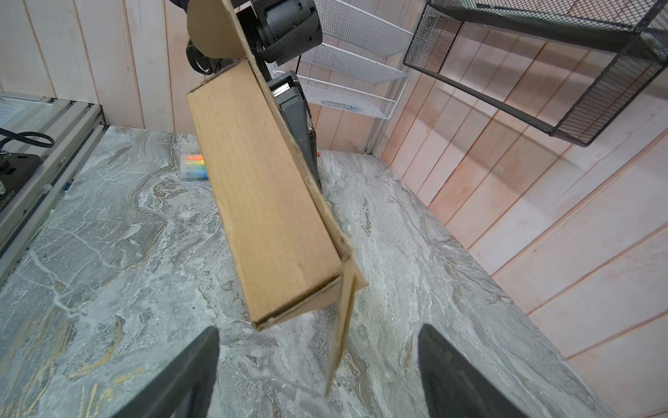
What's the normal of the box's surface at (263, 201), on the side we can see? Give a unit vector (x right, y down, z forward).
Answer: x=-0.13, y=-0.30, z=-0.94
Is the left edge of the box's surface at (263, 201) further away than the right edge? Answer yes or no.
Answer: yes
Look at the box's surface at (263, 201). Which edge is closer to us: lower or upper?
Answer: lower
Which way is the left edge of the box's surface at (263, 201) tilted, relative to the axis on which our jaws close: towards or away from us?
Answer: away
